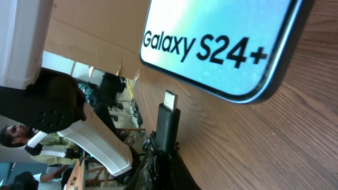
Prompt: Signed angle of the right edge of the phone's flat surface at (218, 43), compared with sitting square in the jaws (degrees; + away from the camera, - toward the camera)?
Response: -49

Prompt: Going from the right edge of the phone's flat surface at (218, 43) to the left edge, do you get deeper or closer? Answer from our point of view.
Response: deeper

